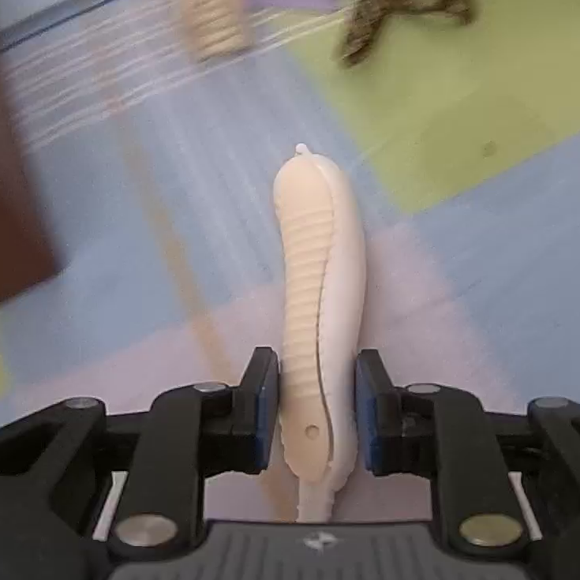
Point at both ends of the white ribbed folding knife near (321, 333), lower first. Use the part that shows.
(325, 522) and (316, 143)

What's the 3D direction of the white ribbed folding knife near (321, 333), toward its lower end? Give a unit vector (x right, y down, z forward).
(0.00, 0.91, -0.41)

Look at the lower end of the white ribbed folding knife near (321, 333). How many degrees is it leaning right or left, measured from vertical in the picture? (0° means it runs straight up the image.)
Right by 1°.

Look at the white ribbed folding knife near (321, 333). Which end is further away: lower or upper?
Upper.

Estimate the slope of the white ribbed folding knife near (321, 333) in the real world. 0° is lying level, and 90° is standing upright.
3°.

